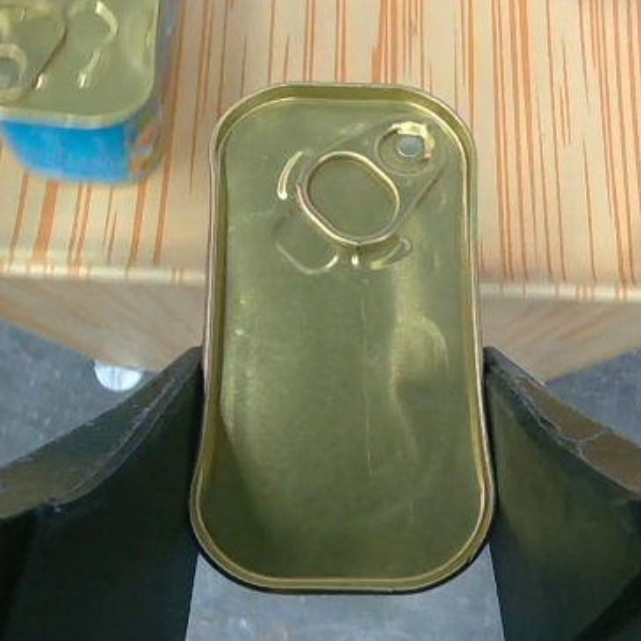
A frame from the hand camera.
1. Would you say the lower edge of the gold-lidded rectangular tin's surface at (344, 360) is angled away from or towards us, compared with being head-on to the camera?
Towards.
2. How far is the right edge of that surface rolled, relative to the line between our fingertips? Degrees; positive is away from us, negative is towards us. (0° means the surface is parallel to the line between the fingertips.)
1
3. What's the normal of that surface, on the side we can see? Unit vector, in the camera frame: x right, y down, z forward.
x=-0.02, y=-0.30, z=-0.95
